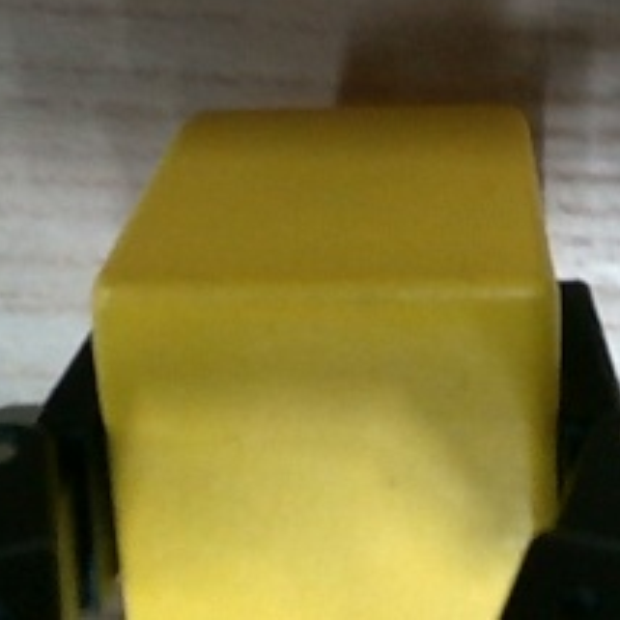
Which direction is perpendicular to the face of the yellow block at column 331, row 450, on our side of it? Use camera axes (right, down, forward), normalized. (-0.11, 0.49, -0.87)
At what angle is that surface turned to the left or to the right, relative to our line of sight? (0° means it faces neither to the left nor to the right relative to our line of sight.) 6 degrees left
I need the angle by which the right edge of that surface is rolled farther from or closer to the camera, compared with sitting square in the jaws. 2 degrees closer
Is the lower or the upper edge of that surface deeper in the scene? Lower
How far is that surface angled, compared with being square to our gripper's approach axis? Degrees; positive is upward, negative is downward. -4
